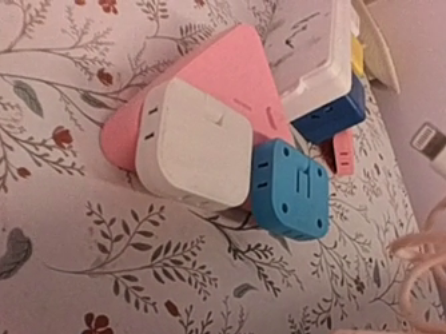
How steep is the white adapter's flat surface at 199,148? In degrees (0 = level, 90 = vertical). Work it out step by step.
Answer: Normal (right, down, forward): (0.74, -0.21, -0.64)
Up: (0.72, -0.40, -0.56)
Result: 12 degrees
